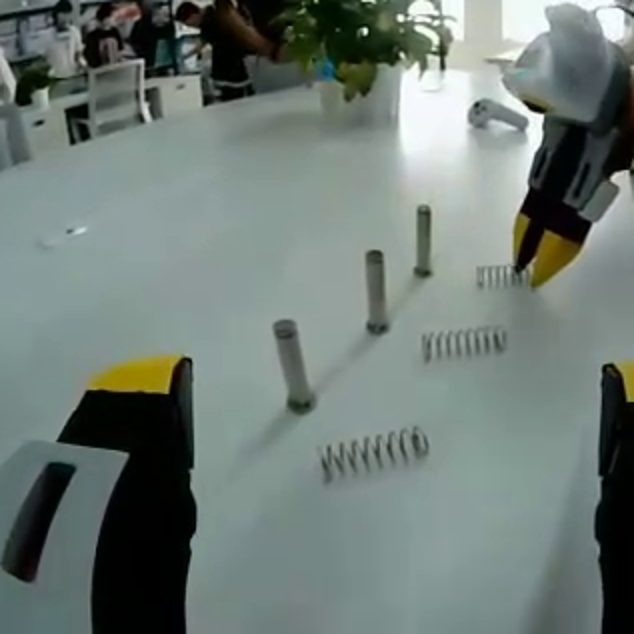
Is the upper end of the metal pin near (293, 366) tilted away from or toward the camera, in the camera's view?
Toward the camera

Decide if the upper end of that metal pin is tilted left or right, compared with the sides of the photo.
Left

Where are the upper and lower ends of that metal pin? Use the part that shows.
(283, 320) and (304, 412)

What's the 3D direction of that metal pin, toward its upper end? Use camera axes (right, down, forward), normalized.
(-0.10, -0.77, -0.63)

